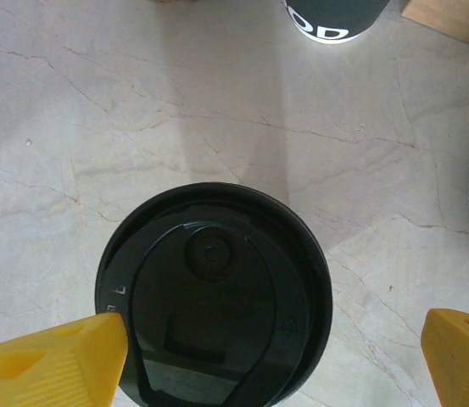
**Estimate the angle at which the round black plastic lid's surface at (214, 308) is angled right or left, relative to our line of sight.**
Left by 15°.

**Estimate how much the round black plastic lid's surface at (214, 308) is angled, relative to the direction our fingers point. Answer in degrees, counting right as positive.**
-6

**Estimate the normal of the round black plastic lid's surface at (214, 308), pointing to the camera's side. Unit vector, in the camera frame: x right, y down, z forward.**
(-0.20, 0.02, -0.98)

